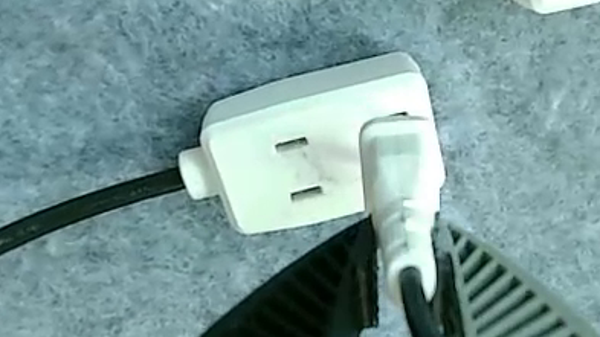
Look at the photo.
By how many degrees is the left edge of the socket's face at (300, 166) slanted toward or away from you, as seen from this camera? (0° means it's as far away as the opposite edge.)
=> 0 degrees
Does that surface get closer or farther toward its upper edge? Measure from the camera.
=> Closer
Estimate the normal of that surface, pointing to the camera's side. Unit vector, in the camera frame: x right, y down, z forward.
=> x=0.00, y=0.42, z=-0.91
